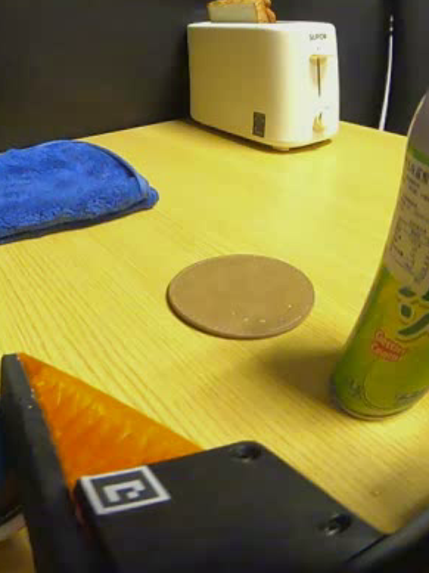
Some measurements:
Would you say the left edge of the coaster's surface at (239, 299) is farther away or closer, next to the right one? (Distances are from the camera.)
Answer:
closer
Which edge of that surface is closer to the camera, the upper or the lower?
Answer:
the lower edge
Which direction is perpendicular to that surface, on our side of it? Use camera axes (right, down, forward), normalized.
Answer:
x=0.10, y=-0.82, z=-0.57
